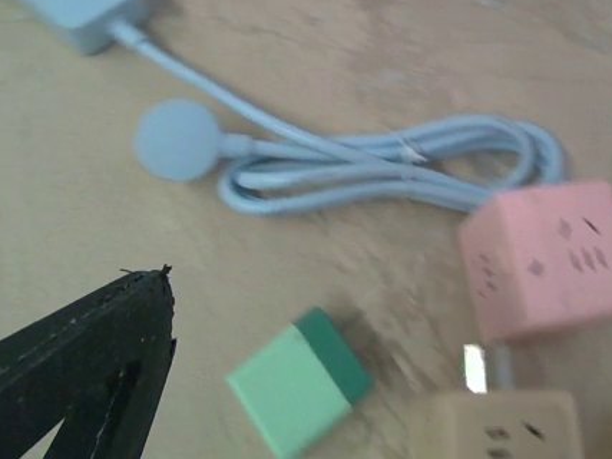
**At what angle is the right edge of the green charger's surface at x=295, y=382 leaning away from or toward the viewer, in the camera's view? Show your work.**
Normal (right, down, forward): [0.02, -0.28, -0.96]
Result: 1° away.

